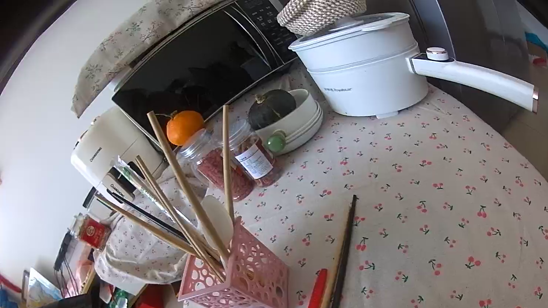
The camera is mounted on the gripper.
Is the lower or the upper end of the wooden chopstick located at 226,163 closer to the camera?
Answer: Upper
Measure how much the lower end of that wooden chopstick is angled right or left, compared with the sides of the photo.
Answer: Right by 3°
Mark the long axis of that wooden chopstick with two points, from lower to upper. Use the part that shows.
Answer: 230,222 and 225,104
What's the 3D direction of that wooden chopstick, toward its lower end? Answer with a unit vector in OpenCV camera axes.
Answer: [0.00, 0.99, 0.10]
